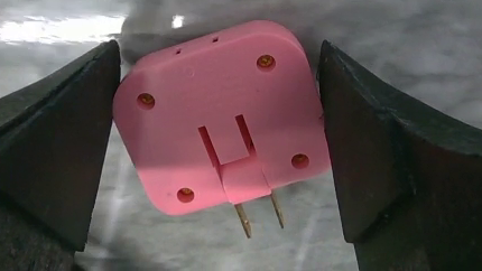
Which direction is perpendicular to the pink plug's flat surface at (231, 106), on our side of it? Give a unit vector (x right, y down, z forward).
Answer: [-0.02, 0.54, -0.84]
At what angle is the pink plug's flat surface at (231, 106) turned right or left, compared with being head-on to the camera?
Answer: Left by 3°.
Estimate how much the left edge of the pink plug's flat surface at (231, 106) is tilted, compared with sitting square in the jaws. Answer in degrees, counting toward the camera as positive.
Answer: -1
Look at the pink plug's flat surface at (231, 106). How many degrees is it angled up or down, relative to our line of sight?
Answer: Down by 29°.
